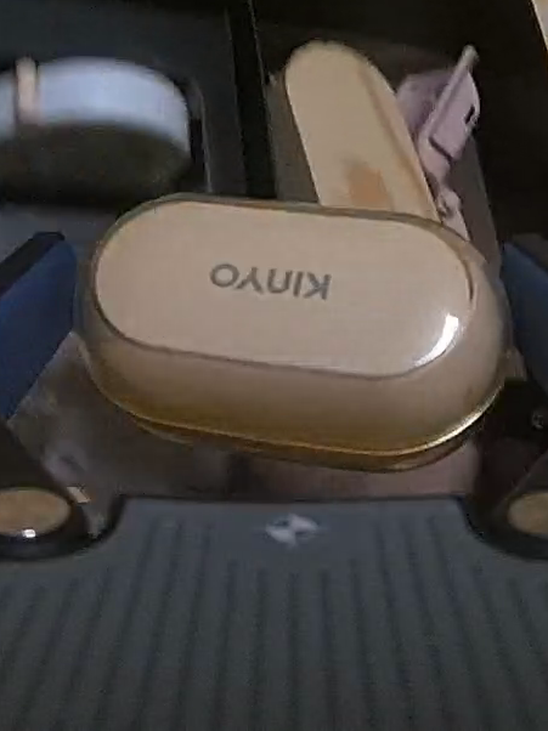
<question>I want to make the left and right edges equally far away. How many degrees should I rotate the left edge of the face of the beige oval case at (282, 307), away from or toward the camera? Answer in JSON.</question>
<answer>{"turn": "toward", "degrees": 6}</answer>
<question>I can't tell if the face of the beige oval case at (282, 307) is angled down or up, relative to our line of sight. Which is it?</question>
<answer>Up</answer>
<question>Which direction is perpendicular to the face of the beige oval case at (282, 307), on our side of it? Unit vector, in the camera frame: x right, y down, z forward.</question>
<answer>[-0.11, -0.39, -0.92]</answer>
